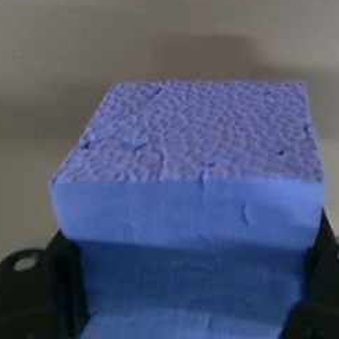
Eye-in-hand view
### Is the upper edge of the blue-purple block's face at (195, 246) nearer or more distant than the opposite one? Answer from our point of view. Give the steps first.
Normal (right, down, forward): [-0.13, 0.49, -0.86]
Result: nearer

